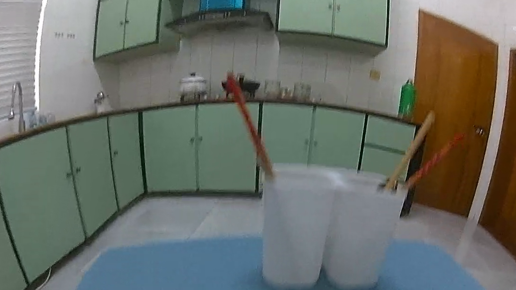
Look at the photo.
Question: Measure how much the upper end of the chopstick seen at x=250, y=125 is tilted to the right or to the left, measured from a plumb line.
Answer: to the left by 23°

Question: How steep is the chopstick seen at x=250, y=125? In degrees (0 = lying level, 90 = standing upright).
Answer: 66°

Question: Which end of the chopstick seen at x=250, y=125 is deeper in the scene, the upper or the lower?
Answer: the lower end

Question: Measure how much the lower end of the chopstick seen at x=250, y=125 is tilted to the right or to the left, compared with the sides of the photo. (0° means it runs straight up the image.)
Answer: to the right by 23°

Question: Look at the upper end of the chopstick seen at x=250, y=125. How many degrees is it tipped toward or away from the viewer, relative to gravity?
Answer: toward the viewer by 9°

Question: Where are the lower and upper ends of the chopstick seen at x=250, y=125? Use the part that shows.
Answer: x=272, y=180 and x=227, y=72

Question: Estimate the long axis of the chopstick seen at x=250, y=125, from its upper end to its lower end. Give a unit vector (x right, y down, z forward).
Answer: x=0.35, y=0.90, z=0.26

